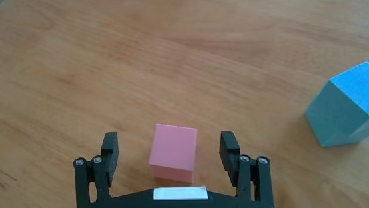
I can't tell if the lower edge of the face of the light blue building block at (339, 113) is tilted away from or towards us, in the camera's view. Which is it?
Away from us.
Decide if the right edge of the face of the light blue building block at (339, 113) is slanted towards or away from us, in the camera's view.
Towards us.
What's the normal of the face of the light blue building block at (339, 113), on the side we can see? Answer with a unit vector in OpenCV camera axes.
[-0.90, 0.40, -0.15]
